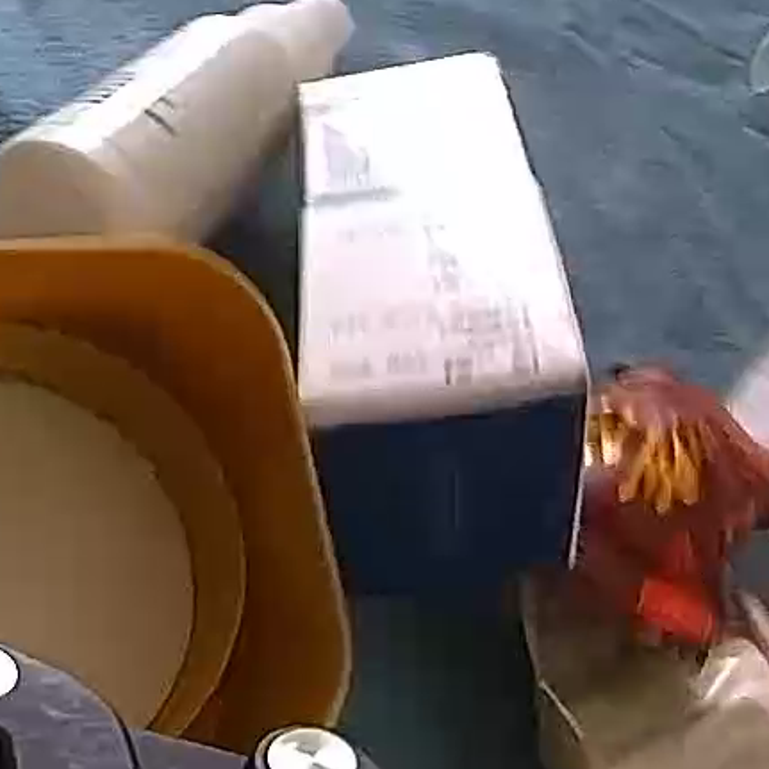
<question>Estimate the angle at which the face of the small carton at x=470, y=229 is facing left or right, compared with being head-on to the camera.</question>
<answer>Left by 2°</answer>
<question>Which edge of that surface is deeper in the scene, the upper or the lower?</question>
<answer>The upper edge</answer>
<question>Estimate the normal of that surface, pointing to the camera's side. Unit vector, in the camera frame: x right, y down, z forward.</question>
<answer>(-0.03, -0.73, -0.69)</answer>
